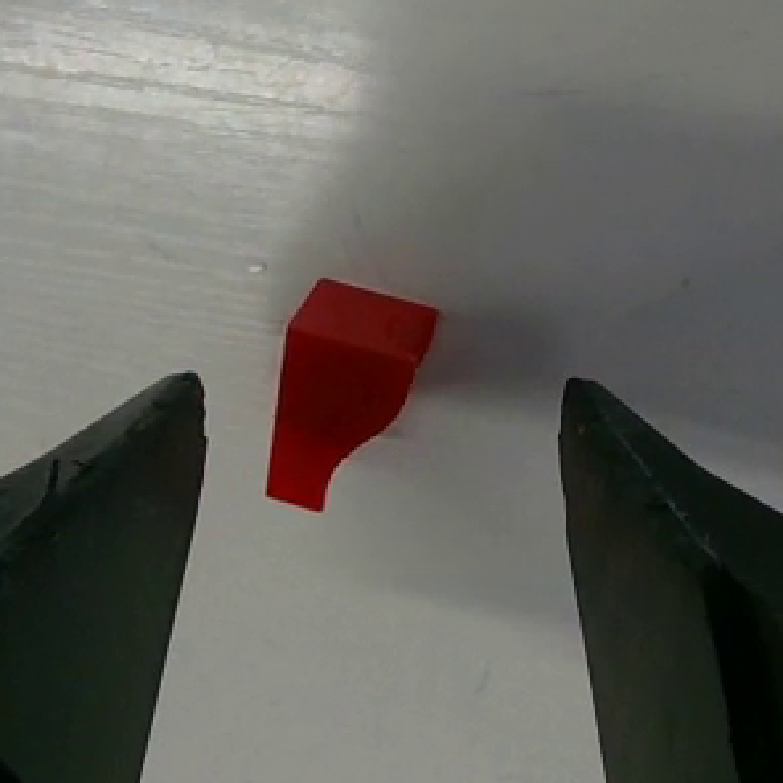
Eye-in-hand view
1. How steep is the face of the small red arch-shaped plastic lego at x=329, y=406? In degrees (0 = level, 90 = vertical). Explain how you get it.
Normal (right, down, forward): (-0.22, 0.53, -0.82)
Up: (-0.25, 0.53, -0.81)
Result: 2 degrees.
